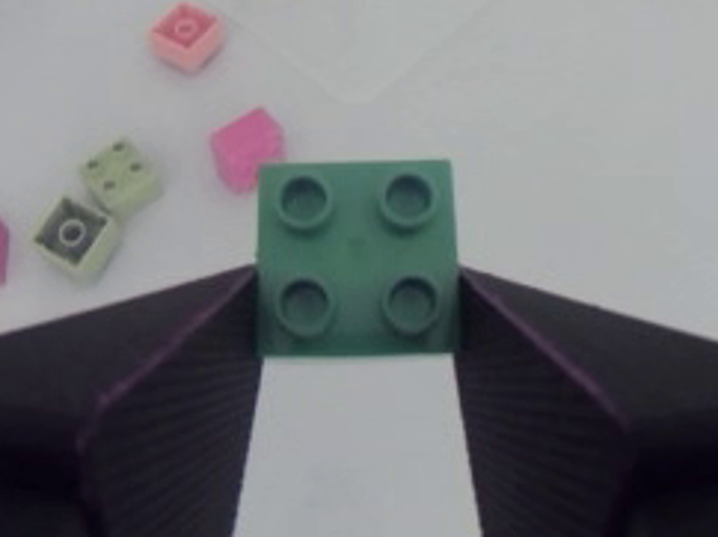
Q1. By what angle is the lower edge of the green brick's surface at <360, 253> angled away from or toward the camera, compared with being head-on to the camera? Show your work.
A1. Normal (right, down, forward): [-0.02, -0.11, -0.99]
Result: 7 degrees toward

